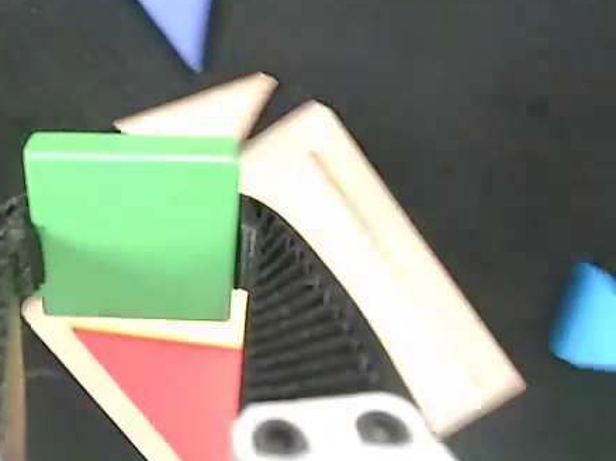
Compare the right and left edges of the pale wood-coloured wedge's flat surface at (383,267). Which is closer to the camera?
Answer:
the left edge
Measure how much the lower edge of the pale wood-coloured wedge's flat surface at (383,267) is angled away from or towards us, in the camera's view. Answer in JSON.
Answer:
{"direction": "away", "degrees": 26}
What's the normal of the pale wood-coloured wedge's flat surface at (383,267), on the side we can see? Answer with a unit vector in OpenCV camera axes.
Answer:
(0.18, 0.38, -0.91)
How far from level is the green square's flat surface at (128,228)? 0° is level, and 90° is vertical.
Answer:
10 degrees
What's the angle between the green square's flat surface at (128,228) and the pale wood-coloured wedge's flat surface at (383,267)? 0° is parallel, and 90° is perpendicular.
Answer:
9 degrees
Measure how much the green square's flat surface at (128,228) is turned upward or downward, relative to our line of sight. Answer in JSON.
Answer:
{"direction": "down", "degrees": 32}
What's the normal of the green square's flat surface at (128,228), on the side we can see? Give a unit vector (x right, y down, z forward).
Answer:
(0.17, 0.52, -0.84)
